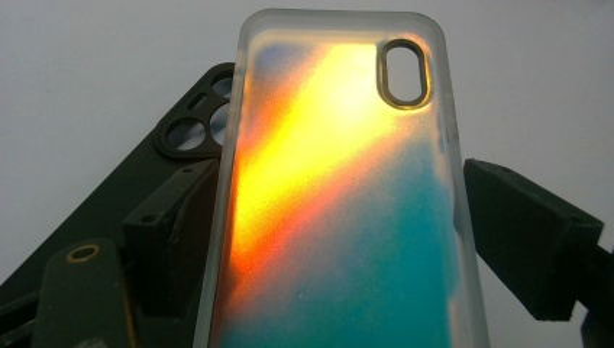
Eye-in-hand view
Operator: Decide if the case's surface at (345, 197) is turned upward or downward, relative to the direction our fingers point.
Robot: Upward
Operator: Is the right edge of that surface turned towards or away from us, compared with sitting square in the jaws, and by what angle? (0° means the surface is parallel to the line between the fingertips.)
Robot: Towards us by 3°
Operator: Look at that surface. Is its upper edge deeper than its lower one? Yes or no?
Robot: Yes
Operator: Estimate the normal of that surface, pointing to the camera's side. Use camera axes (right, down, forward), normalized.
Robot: (-0.06, -0.31, -0.95)
